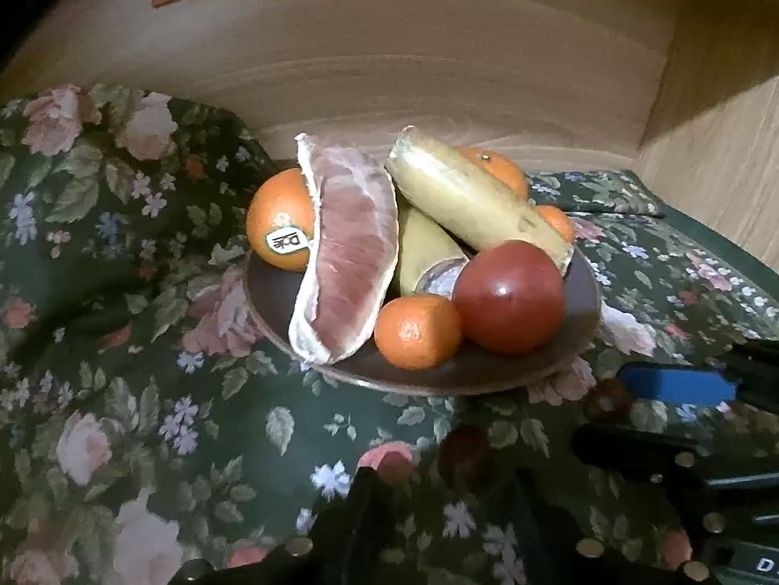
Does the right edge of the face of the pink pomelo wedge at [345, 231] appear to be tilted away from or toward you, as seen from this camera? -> away from me
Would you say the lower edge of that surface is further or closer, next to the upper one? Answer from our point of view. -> closer
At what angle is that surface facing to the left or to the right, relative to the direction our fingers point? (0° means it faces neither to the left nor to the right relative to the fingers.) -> to the right by 39 degrees
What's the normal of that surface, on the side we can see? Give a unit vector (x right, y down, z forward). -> [0.48, -0.33, -0.81]
